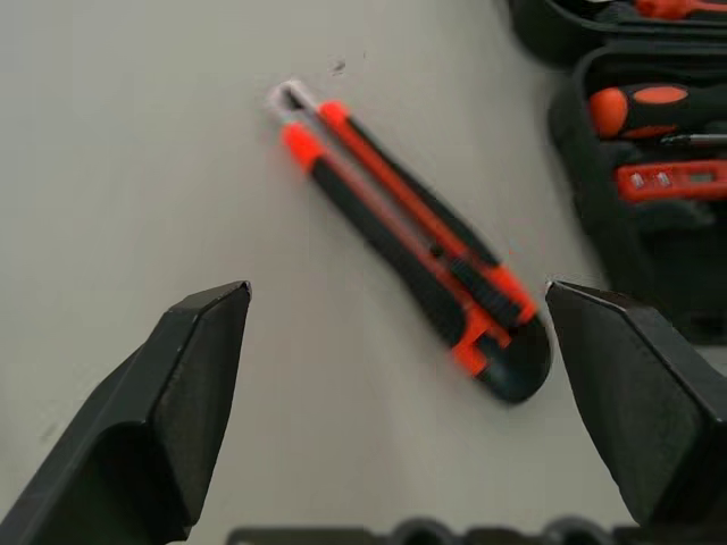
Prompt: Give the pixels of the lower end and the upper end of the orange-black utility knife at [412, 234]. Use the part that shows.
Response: [547, 383] and [277, 86]

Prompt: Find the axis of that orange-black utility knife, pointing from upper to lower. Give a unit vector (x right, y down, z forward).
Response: [0.65, 0.75, -0.17]

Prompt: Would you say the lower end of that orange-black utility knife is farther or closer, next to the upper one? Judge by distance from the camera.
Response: closer

